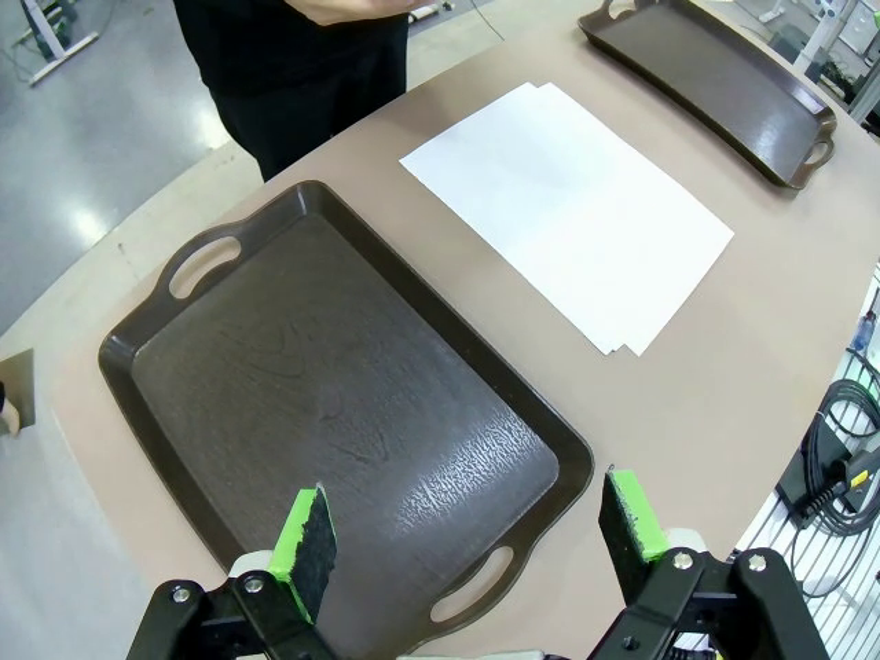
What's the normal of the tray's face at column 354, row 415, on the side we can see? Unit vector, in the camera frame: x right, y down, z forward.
x=0.03, y=-0.36, z=-0.93
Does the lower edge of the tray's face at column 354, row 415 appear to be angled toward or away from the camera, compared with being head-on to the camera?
Toward the camera.
